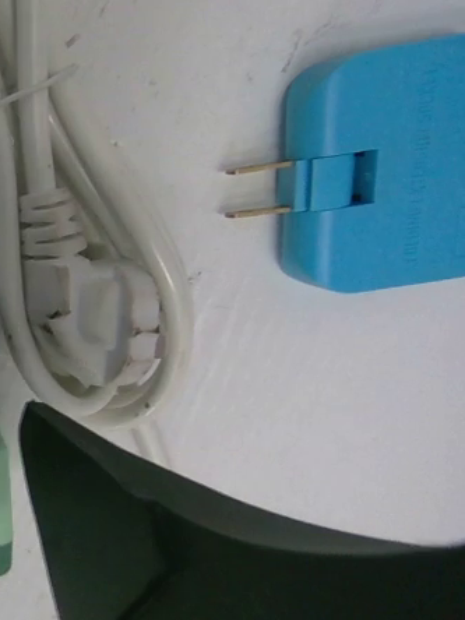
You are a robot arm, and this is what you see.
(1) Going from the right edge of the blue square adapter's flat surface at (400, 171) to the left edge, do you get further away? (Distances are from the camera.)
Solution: No.
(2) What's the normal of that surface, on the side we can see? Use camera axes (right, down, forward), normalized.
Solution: (0.42, 0.26, -0.87)
